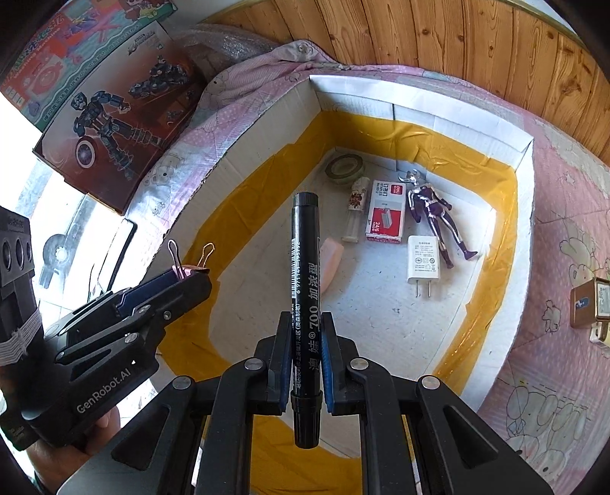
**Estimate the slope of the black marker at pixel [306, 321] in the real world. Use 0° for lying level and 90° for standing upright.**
9 degrees

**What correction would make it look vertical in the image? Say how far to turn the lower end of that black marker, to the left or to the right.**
0 degrees

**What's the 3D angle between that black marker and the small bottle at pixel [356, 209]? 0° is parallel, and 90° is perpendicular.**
14 degrees

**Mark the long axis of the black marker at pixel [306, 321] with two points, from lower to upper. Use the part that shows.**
[307, 448] and [305, 192]

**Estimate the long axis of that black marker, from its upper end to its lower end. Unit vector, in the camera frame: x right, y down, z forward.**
x=0.01, y=0.97, z=-0.22

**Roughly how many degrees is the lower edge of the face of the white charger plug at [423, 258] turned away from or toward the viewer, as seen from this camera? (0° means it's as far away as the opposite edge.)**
Toward the viewer by 21 degrees

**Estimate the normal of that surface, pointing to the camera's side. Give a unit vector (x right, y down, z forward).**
x=-0.34, y=-0.40, z=-0.85

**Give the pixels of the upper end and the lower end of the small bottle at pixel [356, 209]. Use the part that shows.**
[362, 176] and [350, 242]

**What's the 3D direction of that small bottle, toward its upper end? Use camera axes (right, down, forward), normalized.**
x=0.23, y=-0.95, z=0.20

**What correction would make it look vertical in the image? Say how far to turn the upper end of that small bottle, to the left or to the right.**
Turn it to the left by 10 degrees

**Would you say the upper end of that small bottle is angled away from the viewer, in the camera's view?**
Yes

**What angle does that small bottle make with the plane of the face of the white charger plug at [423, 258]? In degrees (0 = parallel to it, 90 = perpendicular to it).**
8 degrees

